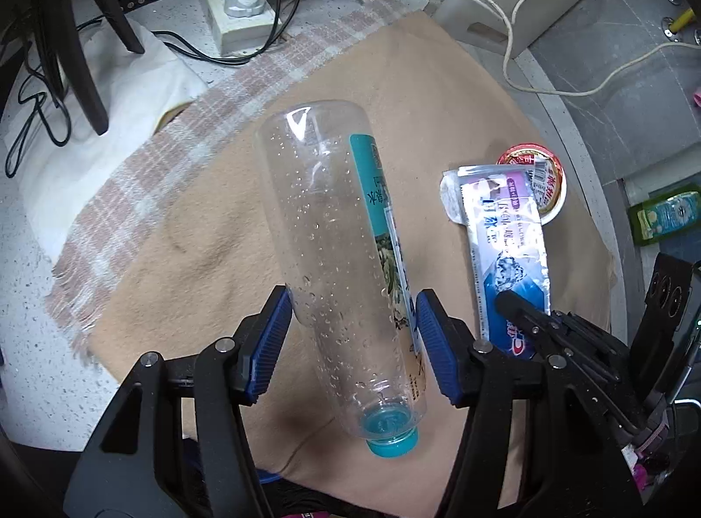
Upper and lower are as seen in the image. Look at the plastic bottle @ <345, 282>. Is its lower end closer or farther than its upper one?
farther
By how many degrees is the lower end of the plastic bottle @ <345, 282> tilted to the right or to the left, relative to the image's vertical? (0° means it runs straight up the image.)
15 deg to the right
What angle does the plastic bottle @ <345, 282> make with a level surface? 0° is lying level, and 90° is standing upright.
11 deg
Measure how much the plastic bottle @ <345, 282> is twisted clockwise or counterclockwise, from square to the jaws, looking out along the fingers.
15 deg counterclockwise
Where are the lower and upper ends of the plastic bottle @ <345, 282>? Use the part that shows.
<394, 456> and <301, 104>
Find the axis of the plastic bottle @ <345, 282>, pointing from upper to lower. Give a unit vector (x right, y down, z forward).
x=0.24, y=0.96, z=0.16
